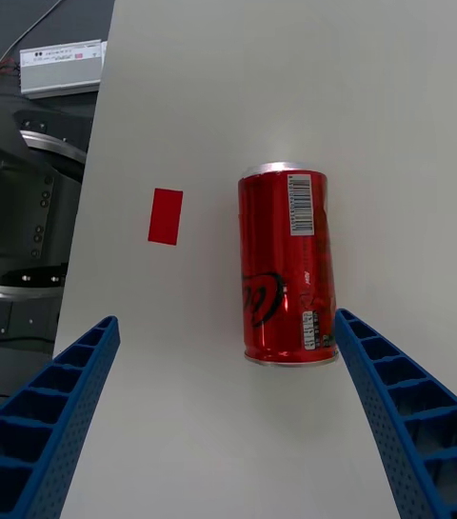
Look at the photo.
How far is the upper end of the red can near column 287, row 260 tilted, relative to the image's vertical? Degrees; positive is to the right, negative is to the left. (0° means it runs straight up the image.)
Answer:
-1
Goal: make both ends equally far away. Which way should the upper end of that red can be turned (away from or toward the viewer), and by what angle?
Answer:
0°
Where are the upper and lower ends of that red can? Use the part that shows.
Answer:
column 285, row 161 and column 289, row 365
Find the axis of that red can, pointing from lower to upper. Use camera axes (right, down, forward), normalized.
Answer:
x=0.00, y=-1.00, z=0.01
